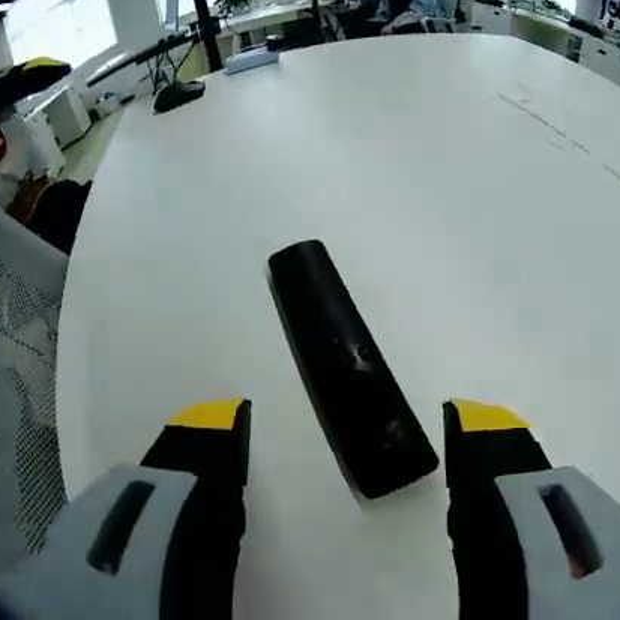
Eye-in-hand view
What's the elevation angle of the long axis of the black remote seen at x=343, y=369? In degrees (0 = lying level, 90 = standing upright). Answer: 0°
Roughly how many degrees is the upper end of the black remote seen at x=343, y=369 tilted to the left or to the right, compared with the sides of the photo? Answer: to the left by 24°
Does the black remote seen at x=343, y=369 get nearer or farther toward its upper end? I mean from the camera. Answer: farther
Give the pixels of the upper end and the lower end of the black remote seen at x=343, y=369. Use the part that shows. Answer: x=290, y=245 and x=401, y=488
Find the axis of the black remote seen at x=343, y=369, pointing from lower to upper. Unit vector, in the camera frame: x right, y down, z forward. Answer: x=-0.32, y=-0.79, z=0.53
